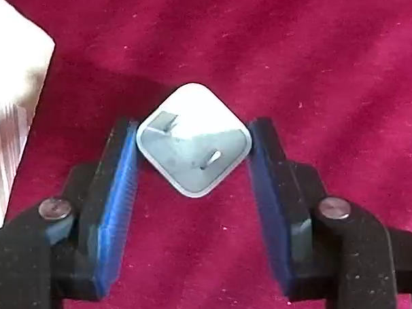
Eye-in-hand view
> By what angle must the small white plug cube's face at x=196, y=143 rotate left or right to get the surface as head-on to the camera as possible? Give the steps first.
Normal (right, down, forward): (-0.04, 0.06, -1.00)
Result: Turn it 3 degrees right
